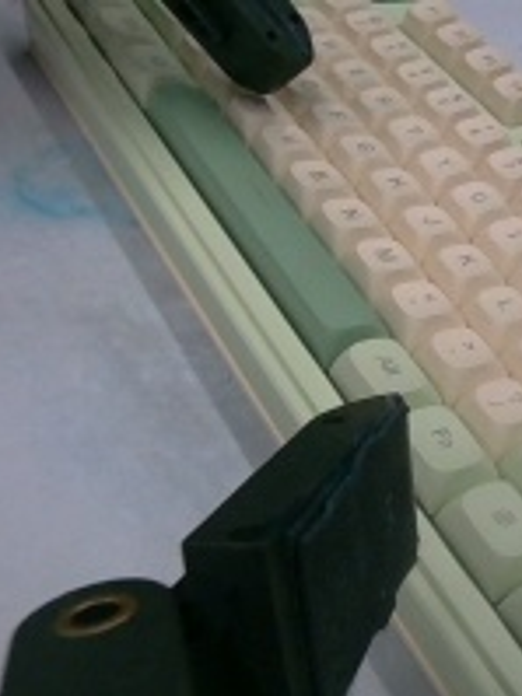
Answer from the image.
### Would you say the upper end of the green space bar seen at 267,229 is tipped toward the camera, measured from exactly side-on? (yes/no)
No.

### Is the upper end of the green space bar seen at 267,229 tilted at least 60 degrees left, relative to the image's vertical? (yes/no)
No.

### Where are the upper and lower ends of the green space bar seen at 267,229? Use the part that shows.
164,84 and 356,353

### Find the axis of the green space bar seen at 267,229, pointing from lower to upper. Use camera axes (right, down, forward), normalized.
x=-0.37, y=-0.64, z=0.68

